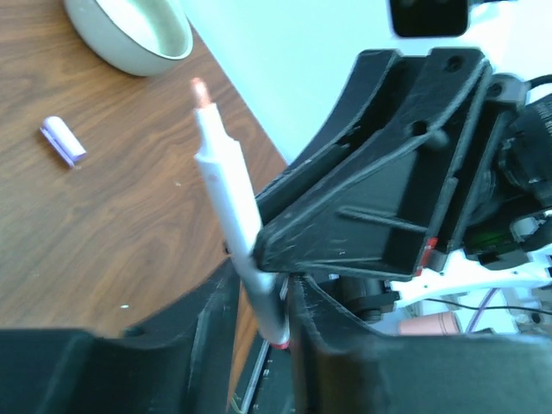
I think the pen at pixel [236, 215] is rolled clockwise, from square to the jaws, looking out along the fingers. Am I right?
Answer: No
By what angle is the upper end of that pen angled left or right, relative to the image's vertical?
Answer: 17° left
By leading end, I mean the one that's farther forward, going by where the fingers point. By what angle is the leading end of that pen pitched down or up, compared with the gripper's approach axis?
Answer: 75° up
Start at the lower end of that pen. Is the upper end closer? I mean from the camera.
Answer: Yes
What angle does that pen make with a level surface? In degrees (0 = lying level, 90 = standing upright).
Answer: 24°
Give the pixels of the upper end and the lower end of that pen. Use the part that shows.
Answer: [196, 78] and [277, 350]
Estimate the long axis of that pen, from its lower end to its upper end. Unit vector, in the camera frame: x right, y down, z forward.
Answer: x=-0.18, y=-0.83, z=-0.52
